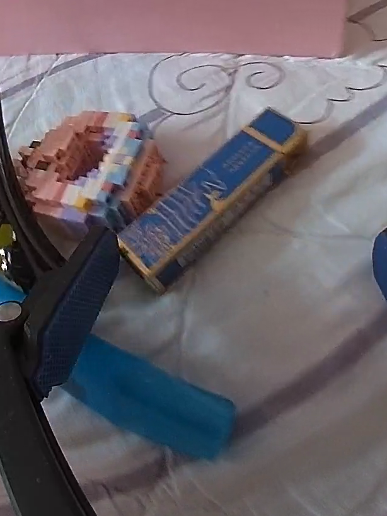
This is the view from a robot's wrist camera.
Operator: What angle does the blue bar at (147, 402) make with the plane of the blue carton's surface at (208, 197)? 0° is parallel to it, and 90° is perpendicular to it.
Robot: 5°.
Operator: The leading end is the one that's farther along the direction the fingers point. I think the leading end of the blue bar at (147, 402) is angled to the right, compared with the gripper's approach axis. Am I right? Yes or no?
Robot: No.
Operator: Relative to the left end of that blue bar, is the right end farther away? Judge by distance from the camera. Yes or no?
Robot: No.
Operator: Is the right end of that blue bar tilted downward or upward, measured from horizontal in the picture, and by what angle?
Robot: Down by 28°.
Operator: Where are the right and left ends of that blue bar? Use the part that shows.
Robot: (230, 440) and (69, 355)
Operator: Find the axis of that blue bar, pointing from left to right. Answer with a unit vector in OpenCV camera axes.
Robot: x=0.89, y=0.41, z=-0.22
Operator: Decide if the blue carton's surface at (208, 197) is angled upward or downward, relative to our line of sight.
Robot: Up.
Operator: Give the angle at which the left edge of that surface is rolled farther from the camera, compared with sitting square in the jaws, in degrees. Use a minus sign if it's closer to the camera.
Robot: 3
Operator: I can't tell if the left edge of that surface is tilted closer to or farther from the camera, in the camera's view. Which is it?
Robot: Farther.
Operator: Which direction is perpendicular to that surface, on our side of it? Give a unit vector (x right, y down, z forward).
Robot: x=-0.17, y=-0.36, z=-0.92
